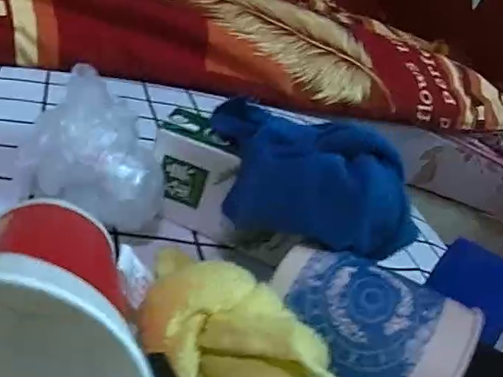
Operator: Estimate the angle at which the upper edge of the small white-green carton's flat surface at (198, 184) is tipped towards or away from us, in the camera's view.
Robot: towards us by 26 degrees
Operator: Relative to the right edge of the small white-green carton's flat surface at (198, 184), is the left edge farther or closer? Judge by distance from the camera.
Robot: farther
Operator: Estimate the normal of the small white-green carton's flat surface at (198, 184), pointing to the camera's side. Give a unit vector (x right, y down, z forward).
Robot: [-0.08, 0.44, -0.90]
